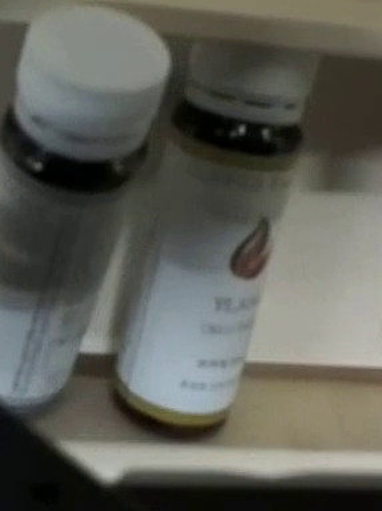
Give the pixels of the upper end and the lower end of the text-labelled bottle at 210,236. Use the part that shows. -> 259,44 and 160,429
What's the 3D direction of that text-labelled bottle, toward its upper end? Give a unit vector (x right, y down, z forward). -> [0.22, -0.87, -0.44]
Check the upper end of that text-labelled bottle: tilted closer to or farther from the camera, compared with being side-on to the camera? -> closer to the camera
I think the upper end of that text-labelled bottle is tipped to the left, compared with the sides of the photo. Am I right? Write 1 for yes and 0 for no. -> 0
